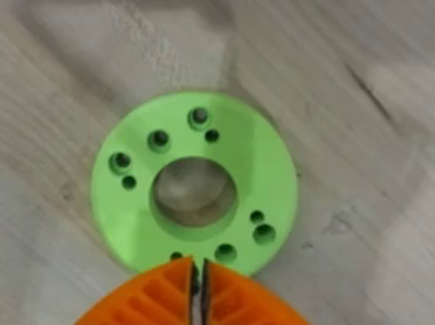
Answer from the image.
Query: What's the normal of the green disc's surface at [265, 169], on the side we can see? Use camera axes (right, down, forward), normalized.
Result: [0.00, 0.25, -0.97]
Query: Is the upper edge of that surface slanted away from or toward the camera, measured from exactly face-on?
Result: toward
